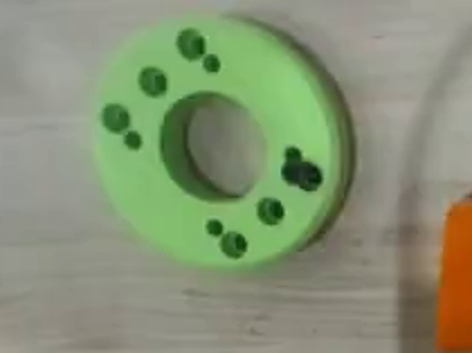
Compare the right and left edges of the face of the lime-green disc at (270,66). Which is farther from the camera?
left
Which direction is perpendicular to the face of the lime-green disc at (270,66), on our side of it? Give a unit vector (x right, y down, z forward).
(-0.36, 0.04, -0.93)
